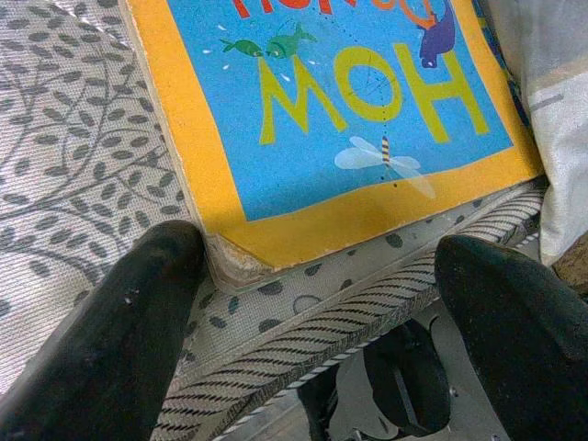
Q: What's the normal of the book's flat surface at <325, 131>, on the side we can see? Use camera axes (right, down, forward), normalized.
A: [0.38, -0.21, -0.90]
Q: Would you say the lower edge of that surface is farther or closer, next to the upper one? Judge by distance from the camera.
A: closer
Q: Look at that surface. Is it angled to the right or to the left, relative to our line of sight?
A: right
